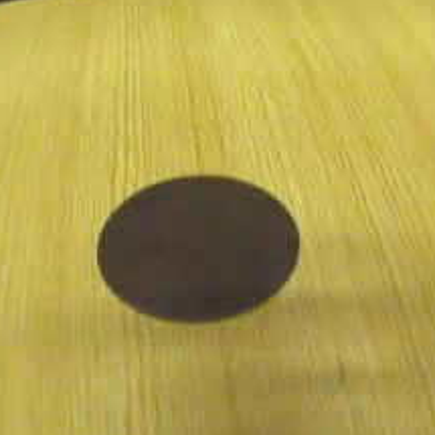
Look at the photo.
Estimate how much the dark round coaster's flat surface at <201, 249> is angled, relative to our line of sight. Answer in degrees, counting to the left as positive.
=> 3
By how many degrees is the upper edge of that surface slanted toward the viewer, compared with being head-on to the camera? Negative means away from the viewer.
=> -38
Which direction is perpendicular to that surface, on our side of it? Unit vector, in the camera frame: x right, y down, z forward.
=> [-0.01, -0.66, -0.75]
